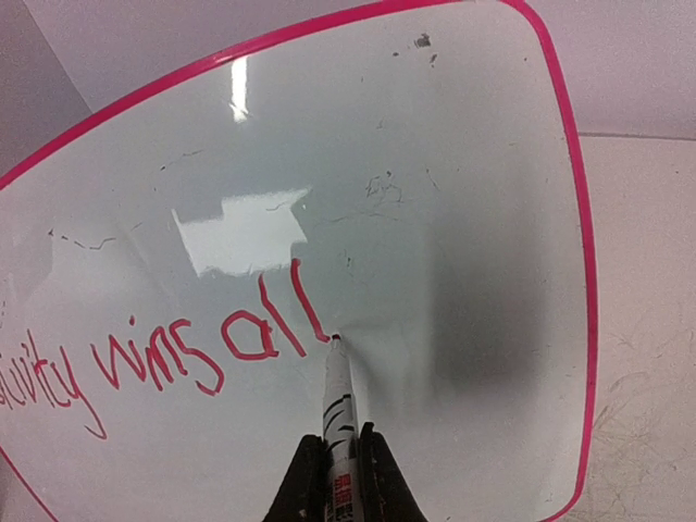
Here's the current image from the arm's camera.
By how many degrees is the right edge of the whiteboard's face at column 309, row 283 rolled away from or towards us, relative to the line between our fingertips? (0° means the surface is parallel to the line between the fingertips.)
Towards us by 2°
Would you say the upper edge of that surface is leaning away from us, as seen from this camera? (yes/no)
No
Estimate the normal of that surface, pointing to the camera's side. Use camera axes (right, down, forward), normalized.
x=-0.02, y=0.25, z=-0.97
